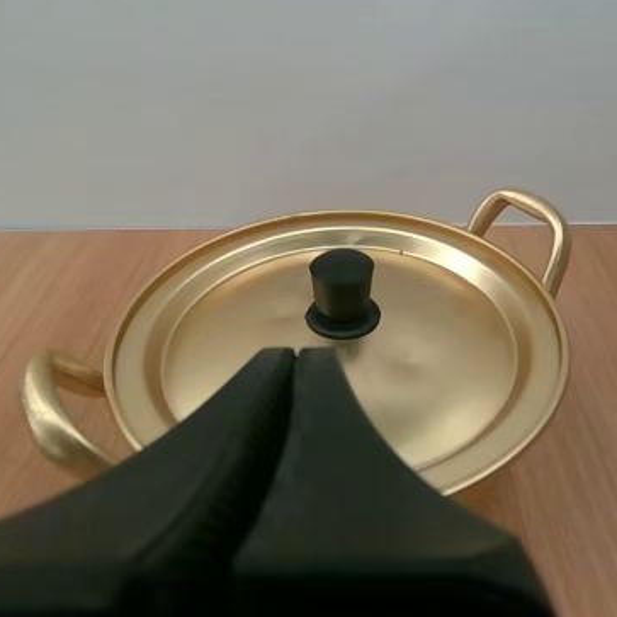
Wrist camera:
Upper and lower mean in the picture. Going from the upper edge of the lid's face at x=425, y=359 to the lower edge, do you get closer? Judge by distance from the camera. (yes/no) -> Yes
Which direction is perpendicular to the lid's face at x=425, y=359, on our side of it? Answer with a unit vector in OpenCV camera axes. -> (-0.04, -0.84, -0.54)
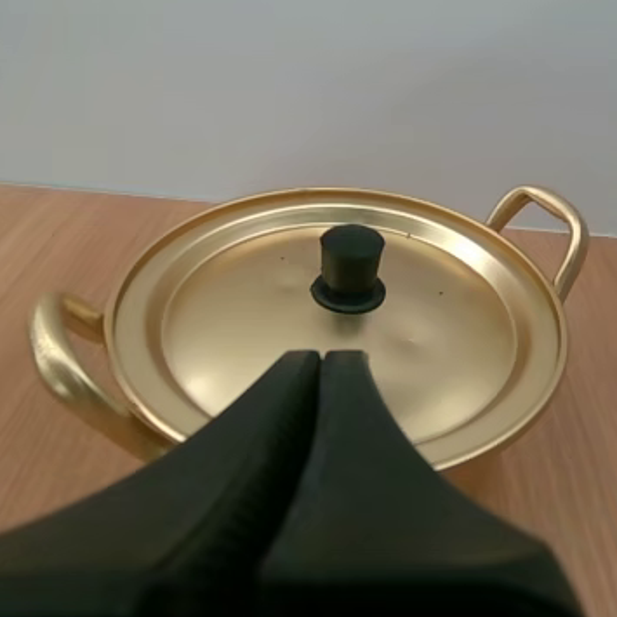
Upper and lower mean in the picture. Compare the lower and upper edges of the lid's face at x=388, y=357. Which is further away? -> The upper edge
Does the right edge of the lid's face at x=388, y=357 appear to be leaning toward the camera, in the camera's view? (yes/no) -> No
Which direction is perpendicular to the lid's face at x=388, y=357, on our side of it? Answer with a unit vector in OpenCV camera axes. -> (0.08, -0.84, -0.53)
